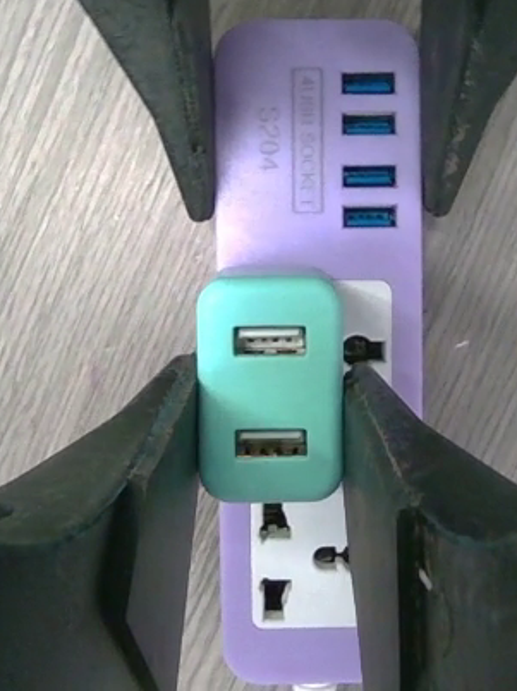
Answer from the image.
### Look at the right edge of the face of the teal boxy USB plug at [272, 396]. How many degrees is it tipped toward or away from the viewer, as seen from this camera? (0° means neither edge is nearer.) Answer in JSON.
{"direction": "none", "degrees": 0}

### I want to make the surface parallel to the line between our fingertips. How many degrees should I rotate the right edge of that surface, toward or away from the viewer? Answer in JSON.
{"turn": "toward", "degrees": 1}

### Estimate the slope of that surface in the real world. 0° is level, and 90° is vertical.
2 deg.

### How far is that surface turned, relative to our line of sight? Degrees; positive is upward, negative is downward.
-8

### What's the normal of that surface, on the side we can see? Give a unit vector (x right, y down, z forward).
(-0.02, 0.08, -1.00)

